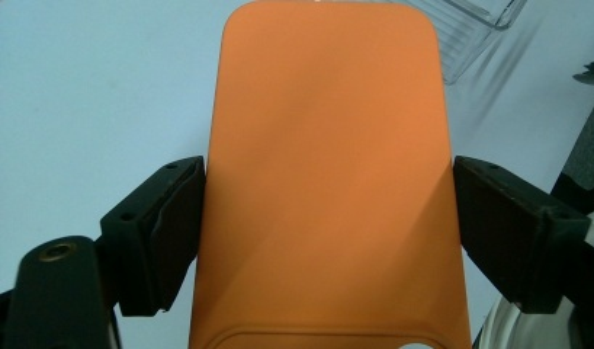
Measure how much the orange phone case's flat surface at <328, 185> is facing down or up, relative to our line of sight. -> 14° up.
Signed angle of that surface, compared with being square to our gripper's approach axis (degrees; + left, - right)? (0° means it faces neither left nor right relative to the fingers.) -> -1
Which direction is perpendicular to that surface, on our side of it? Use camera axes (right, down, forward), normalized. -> [-0.02, -0.28, -0.96]
